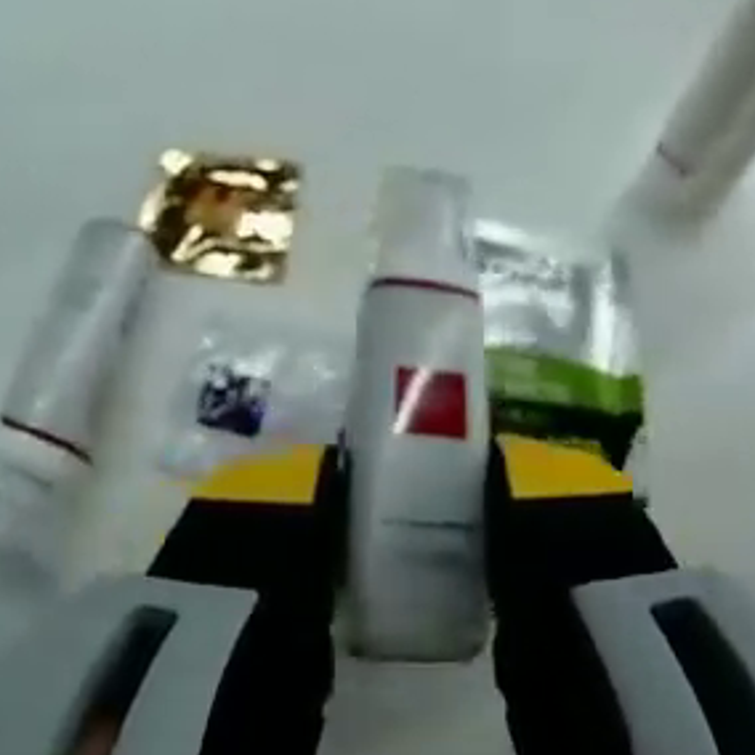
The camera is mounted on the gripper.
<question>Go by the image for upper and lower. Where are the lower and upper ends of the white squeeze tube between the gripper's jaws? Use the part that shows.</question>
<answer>409,660 and 426,171</answer>
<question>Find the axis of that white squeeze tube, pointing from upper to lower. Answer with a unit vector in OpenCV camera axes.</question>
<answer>[-0.07, 0.91, -0.40]</answer>
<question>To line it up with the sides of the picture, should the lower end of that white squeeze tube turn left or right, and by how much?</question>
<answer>Turn it right by 2 degrees.</answer>
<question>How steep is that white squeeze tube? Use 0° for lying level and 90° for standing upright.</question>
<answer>0 degrees.</answer>
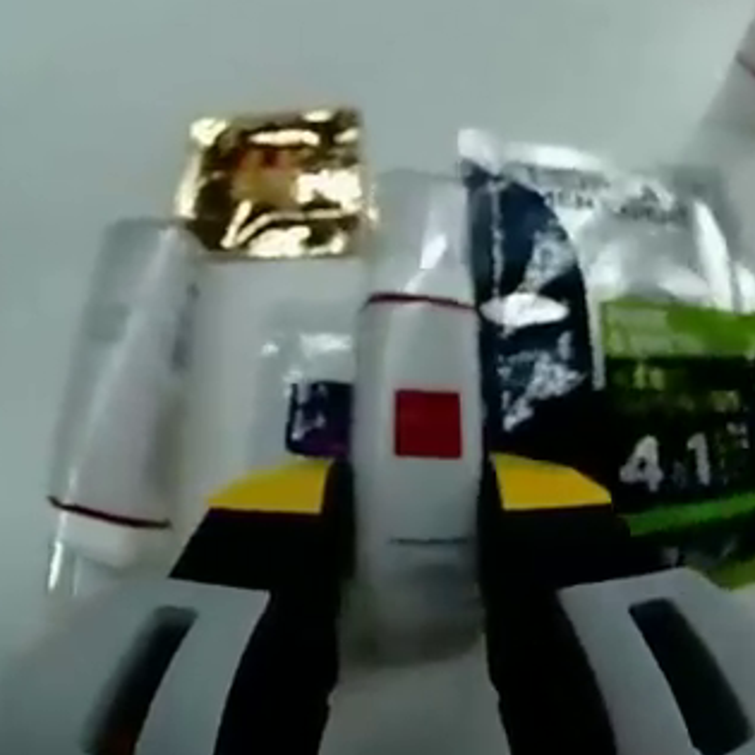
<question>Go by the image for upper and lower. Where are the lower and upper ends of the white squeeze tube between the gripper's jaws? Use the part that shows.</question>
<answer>411,660 and 419,171</answer>
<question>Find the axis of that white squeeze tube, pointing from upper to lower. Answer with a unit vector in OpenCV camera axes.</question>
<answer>[-0.05, 0.94, -0.32]</answer>
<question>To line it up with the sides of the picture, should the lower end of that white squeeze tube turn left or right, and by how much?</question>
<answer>Turn it right by 1 degree.</answer>
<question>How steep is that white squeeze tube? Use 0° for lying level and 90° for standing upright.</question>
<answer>4 degrees.</answer>
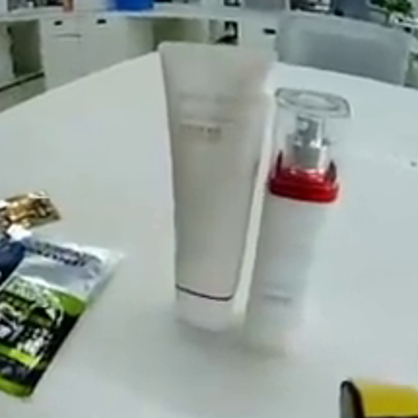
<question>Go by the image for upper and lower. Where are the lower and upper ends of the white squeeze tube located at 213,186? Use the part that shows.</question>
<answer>203,329 and 216,43</answer>
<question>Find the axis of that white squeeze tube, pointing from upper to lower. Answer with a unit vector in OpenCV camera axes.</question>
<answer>[-0.05, 0.89, 0.46]</answer>
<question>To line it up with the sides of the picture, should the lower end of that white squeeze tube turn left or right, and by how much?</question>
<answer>Turn it right by 3 degrees.</answer>
